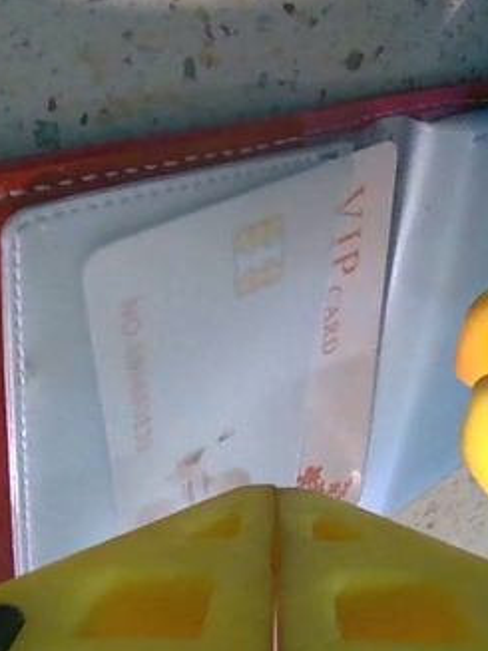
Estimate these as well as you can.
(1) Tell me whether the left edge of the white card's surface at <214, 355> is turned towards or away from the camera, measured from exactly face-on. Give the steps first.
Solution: Normal (right, down, forward): x=0.64, y=0.46, z=-0.62
Result: Towards.
